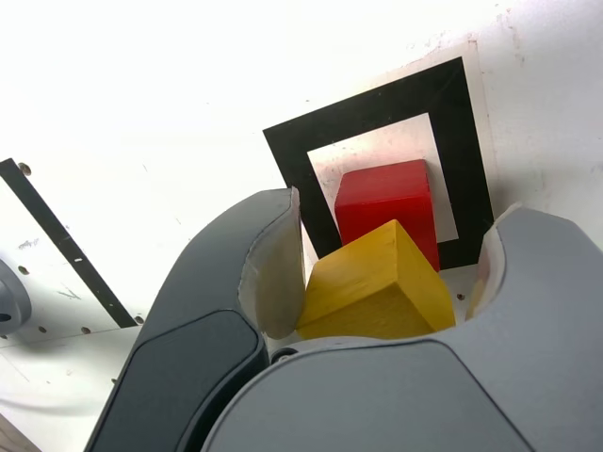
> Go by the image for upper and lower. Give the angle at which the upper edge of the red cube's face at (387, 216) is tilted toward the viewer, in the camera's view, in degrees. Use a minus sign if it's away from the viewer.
28
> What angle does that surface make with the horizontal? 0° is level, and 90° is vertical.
1°
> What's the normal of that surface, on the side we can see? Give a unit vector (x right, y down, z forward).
(-0.23, 0.49, -0.84)
